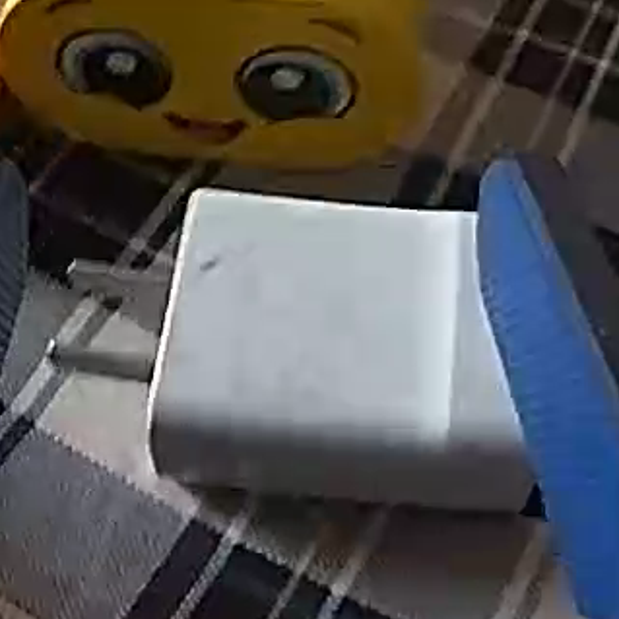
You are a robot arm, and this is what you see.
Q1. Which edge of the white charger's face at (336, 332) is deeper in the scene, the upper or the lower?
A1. The upper edge.

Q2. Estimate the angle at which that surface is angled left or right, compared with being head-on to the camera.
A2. 2 degrees right.

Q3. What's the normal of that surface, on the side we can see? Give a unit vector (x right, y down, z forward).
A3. x=0.01, y=-0.47, z=-0.88

